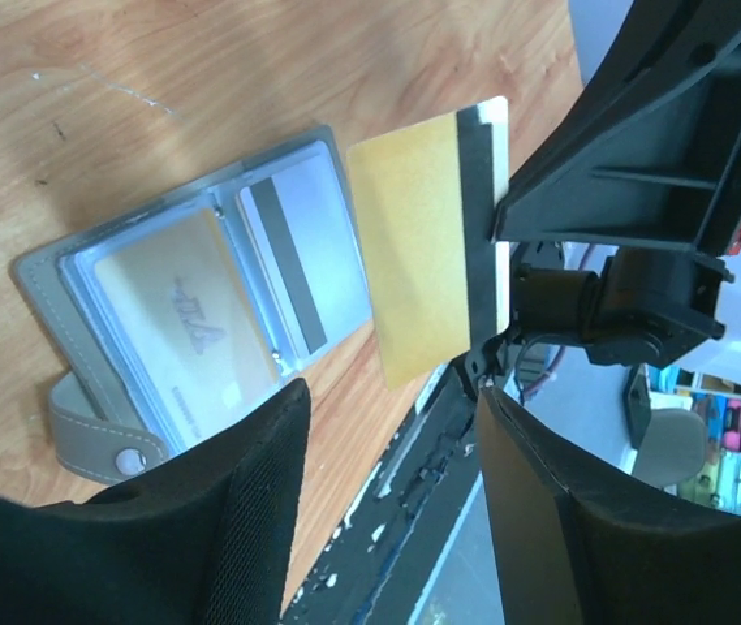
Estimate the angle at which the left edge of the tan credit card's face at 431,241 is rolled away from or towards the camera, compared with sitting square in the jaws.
Towards by 30 degrees
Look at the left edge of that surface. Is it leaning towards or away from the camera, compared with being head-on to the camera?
Towards
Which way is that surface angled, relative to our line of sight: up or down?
Down
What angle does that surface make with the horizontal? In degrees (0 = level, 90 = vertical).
30 degrees
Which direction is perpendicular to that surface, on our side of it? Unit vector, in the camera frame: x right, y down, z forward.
x=0.45, y=0.45, z=-0.78
